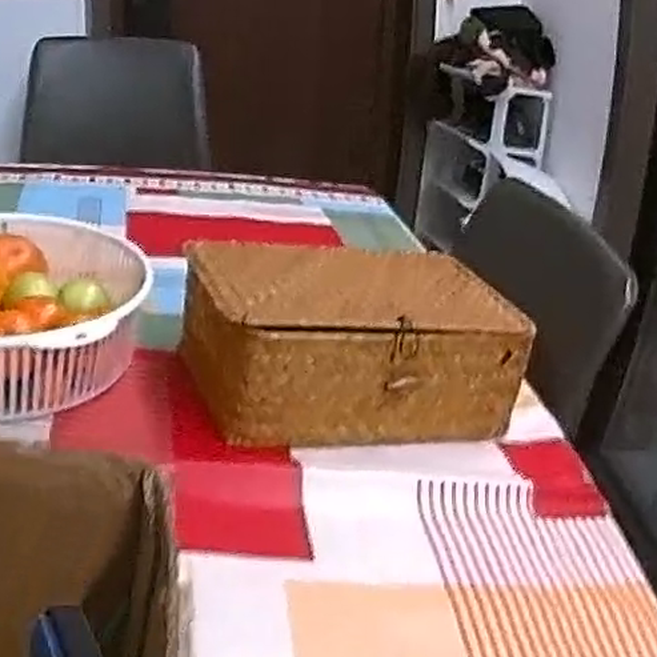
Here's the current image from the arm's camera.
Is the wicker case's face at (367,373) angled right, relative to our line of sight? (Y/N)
Y
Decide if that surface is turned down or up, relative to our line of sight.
down
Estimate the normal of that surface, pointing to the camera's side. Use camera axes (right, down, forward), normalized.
(0.37, 0.40, -0.84)
